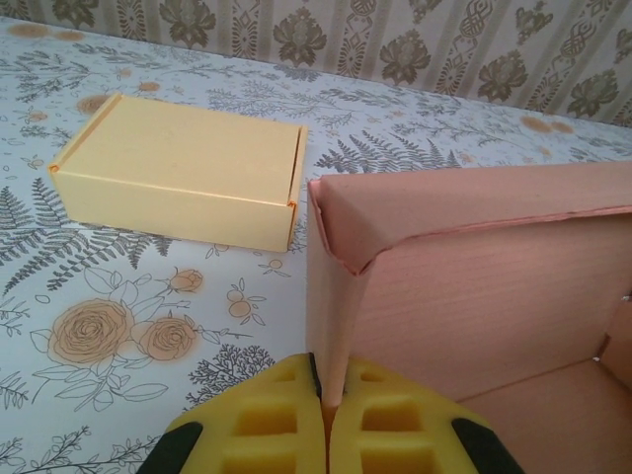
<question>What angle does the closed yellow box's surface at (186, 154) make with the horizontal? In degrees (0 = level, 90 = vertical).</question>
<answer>1°</answer>
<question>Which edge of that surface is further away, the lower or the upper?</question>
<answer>The upper edge</answer>
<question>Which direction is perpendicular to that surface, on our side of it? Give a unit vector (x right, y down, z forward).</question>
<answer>x=0.16, y=-0.69, z=-0.71</answer>
